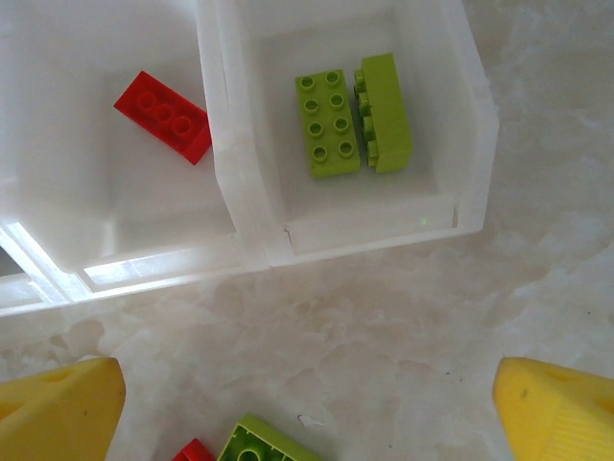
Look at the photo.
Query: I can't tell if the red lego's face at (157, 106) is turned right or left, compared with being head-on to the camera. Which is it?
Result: Left.
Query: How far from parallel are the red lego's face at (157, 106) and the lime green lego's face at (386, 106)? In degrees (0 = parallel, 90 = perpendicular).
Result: 5°.
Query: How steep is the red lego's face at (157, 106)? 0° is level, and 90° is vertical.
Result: 5°.
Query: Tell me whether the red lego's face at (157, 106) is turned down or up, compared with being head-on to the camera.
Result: Up.
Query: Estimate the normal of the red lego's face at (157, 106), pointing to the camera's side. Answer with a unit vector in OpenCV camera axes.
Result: (-0.10, -0.09, -0.99)
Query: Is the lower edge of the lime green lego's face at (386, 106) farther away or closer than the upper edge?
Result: Closer.
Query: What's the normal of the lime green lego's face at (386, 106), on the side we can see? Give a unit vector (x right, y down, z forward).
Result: (-0.12, -0.18, -0.98)
